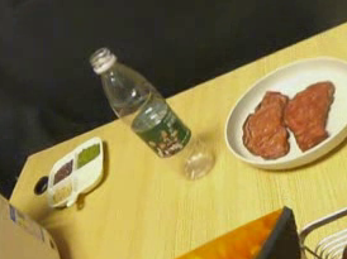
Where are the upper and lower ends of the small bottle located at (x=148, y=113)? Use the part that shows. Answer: (x=94, y=51) and (x=208, y=171)
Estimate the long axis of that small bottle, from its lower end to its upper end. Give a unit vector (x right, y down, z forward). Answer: x=-0.63, y=-0.70, z=-0.35
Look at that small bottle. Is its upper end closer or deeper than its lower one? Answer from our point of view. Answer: Closer
